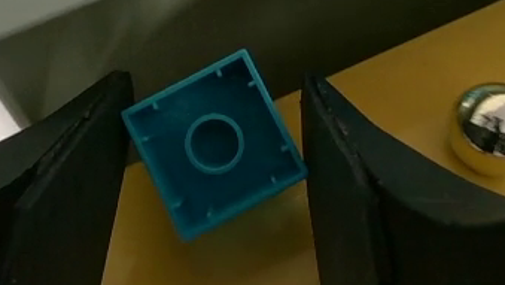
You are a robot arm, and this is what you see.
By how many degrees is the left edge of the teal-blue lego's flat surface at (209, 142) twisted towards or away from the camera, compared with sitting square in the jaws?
3° towards the camera

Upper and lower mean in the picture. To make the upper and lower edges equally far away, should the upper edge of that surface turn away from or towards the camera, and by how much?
turn it 1° away from the camera

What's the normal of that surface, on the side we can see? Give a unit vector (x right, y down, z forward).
(0.08, 0.02, -1.00)

